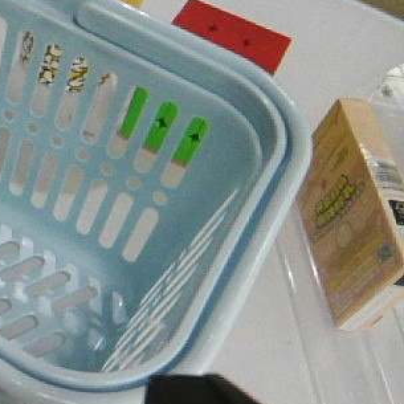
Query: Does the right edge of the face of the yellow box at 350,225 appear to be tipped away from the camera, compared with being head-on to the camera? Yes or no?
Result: No
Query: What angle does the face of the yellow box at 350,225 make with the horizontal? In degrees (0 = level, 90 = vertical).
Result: 88°
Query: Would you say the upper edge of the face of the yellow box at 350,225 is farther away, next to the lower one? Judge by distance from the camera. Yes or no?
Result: Yes
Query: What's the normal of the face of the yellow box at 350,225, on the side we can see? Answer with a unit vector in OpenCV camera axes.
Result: x=-0.91, y=-0.12, z=-0.39
